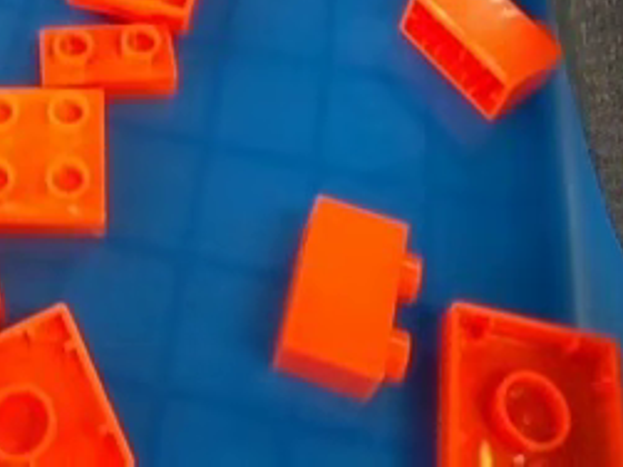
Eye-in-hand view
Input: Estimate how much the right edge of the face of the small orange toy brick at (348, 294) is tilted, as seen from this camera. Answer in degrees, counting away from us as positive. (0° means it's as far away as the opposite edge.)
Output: 12
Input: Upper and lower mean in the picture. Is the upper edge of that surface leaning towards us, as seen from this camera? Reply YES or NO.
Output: NO
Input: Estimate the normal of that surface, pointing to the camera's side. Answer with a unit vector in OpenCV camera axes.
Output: [0.17, -0.27, -0.95]
